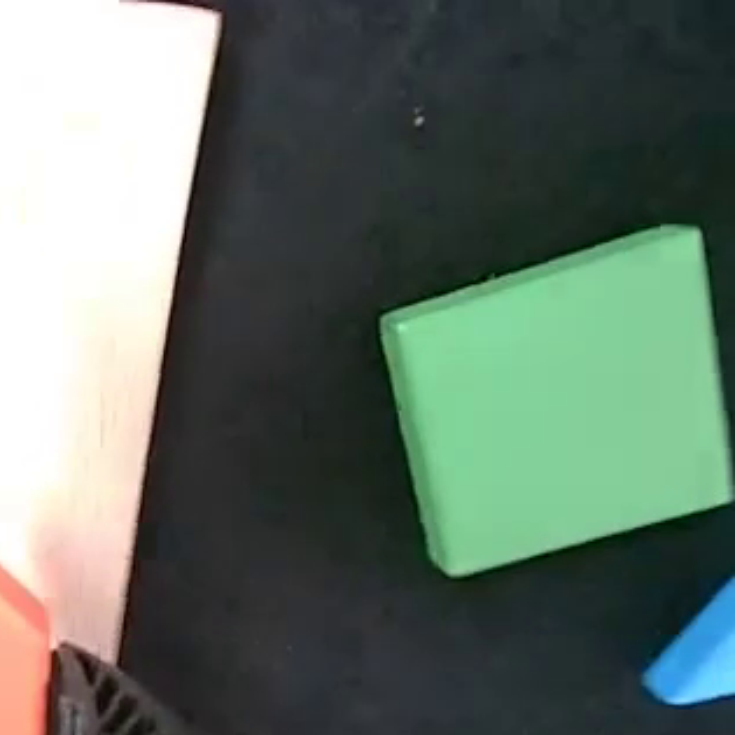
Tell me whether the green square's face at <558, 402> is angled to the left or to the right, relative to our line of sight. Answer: To the right.
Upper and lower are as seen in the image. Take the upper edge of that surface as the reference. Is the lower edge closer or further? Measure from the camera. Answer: Further.
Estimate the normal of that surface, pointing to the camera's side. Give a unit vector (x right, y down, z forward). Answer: x=0.24, y=0.24, z=-0.94
